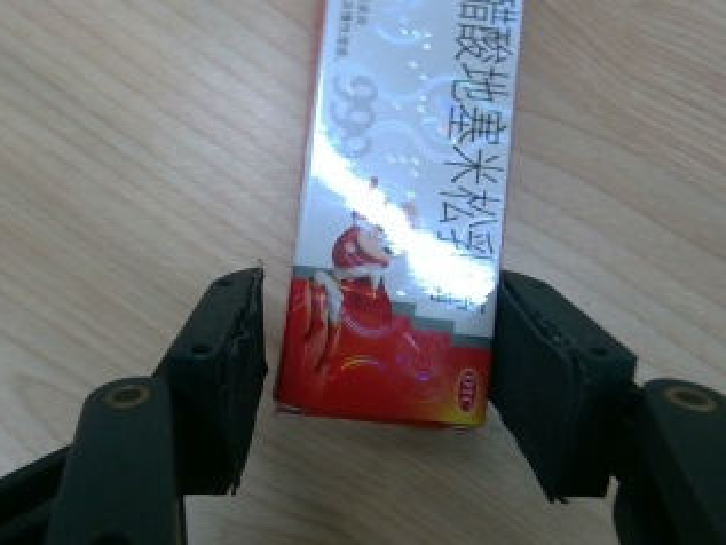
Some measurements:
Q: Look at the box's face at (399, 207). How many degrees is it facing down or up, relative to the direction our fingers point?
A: 20° up
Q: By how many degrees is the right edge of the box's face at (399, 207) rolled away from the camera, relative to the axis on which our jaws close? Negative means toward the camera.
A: 2
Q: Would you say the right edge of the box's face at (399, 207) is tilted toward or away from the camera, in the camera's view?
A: Away from the camera
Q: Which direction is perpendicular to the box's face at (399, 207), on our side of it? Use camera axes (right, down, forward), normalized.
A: x=0.11, y=-0.05, z=-0.99
